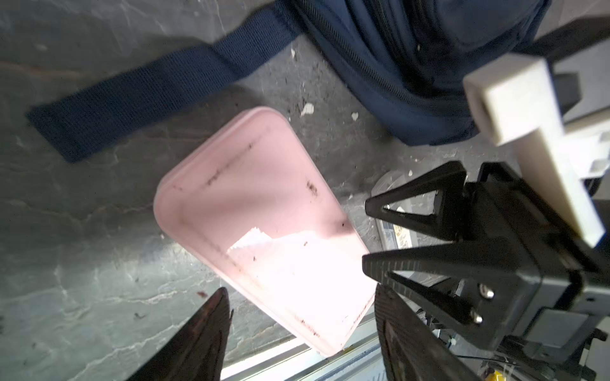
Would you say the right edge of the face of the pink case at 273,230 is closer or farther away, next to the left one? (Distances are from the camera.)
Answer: Farther away.
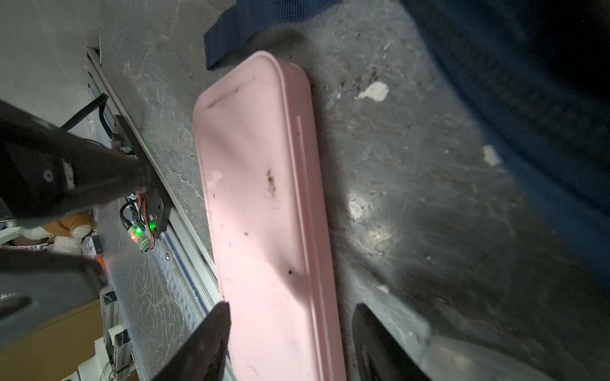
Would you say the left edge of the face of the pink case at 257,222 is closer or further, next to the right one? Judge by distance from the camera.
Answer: Further.
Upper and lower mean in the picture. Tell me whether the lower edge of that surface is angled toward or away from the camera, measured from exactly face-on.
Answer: Away from the camera.
